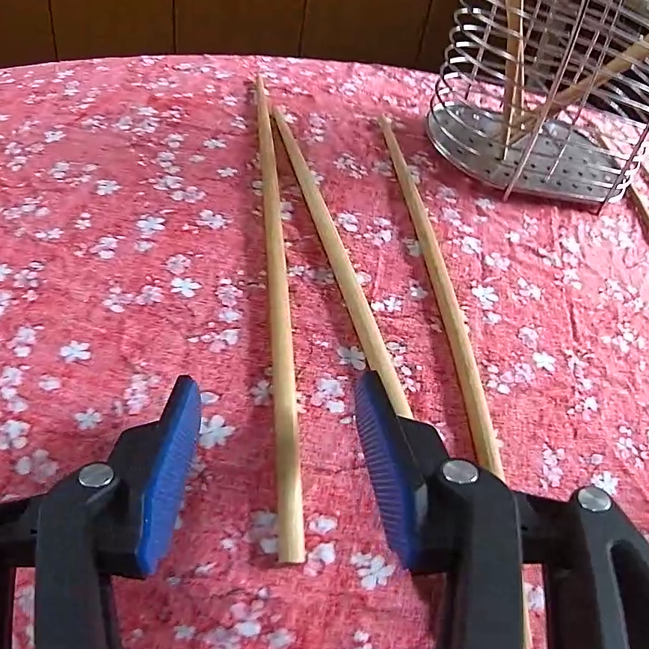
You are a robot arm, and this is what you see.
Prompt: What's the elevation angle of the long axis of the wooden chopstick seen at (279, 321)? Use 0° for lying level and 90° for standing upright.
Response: 0°

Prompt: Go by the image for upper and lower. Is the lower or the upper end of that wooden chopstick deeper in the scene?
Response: upper

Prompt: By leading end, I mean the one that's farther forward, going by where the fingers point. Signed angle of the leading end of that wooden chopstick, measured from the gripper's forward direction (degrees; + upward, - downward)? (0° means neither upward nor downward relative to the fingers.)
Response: 34

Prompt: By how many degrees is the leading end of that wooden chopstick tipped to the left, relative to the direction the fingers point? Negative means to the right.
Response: 4

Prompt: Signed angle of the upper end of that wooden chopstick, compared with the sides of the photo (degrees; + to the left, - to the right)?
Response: 4

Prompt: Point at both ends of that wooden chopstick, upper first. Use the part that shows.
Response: (263, 77) and (295, 564)

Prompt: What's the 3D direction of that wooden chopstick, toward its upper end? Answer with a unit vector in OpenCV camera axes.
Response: x=-0.11, y=-0.83, z=0.55

